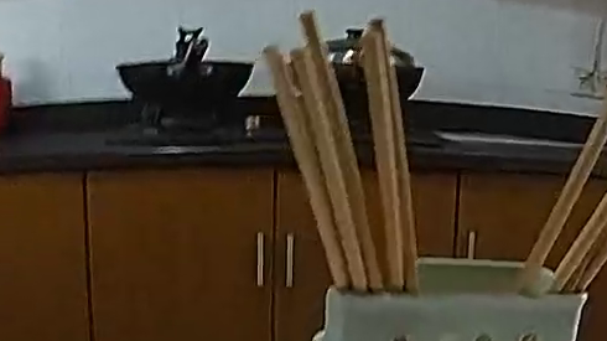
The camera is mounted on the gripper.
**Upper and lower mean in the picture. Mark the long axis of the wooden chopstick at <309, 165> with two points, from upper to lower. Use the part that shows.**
<273, 45> and <343, 286>

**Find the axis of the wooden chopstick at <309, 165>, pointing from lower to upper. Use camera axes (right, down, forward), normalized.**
x=-0.24, y=-0.84, z=-0.49

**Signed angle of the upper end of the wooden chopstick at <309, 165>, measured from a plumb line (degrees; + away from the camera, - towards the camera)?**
-26

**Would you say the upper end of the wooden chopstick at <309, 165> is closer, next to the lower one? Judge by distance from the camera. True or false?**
True.

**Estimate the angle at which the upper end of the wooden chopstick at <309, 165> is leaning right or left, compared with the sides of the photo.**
Left by 16°.

